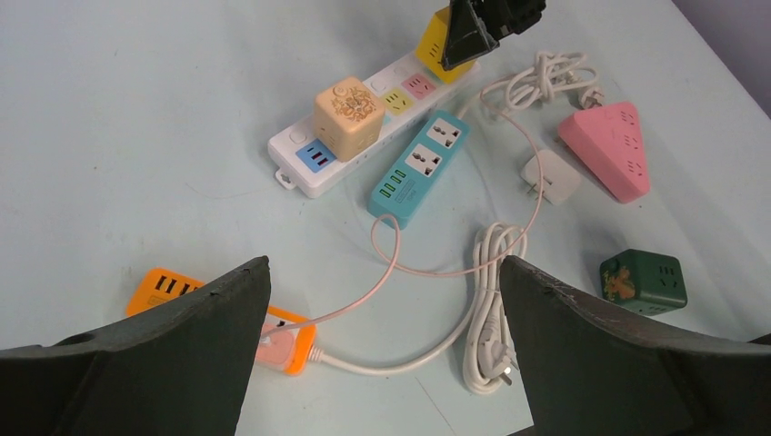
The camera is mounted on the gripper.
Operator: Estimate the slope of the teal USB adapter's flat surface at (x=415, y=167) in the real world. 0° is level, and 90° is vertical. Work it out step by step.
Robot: Normal (right, down, forward): (0.16, -0.42, -0.89)
Up: (0.15, -0.43, -0.89)
Result: 0°
